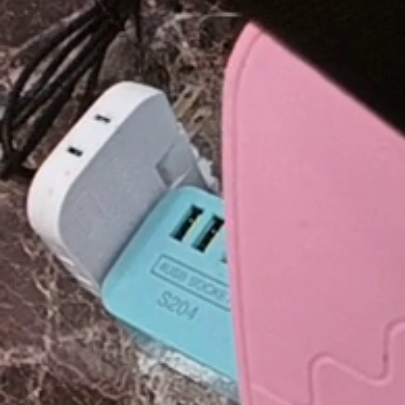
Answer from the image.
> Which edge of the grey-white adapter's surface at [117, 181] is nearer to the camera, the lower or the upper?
Upper
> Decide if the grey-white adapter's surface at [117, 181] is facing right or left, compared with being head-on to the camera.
Right
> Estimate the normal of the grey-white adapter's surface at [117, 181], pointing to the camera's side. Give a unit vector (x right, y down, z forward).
x=0.73, y=0.33, z=-0.60
